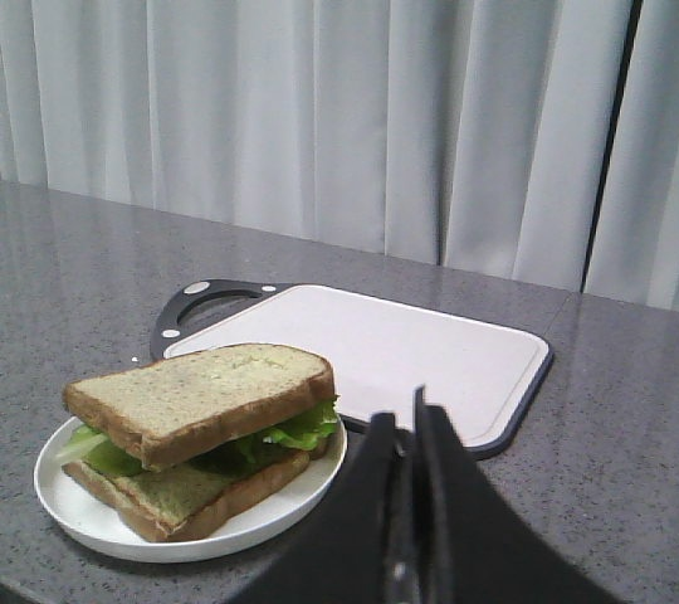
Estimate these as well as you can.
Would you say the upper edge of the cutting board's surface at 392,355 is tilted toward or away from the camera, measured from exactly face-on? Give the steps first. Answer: Normal (right, down, forward): (0.03, -0.93, -0.36)
Result: away
